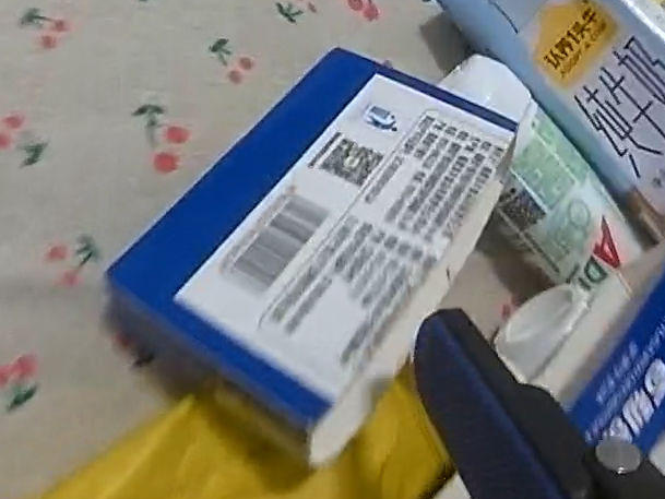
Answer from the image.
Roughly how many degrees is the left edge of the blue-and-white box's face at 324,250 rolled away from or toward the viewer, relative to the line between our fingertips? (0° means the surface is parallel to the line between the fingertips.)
away from the viewer by 13 degrees

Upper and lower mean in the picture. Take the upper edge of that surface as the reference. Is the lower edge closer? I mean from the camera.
yes

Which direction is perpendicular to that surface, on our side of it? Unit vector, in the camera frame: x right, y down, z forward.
(-0.01, -0.57, -0.82)

